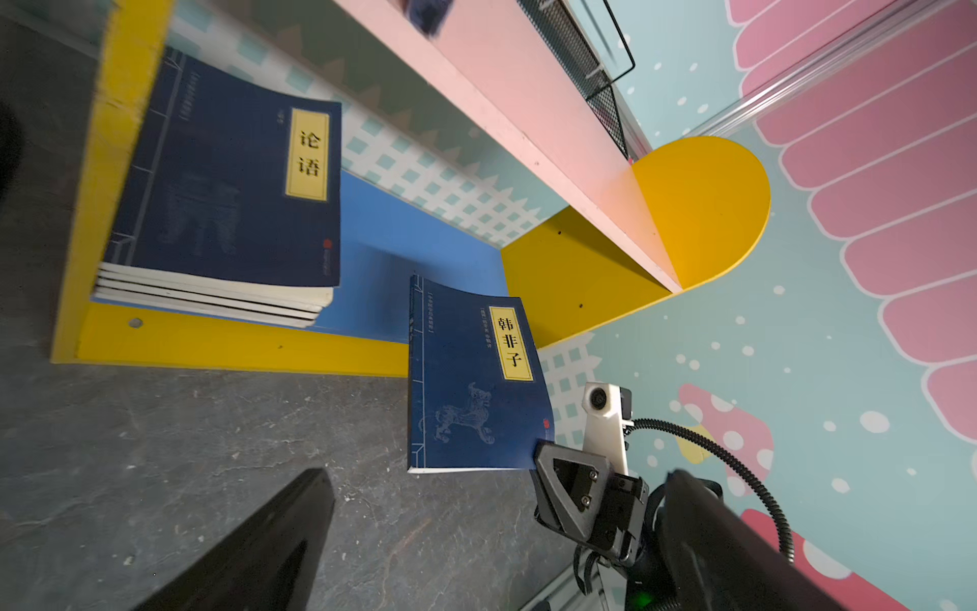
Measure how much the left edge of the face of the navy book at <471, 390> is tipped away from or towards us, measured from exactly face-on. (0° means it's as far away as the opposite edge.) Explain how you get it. Normal (right, down, forward): [0.39, -0.62, -0.68]
Result: towards by 23 deg
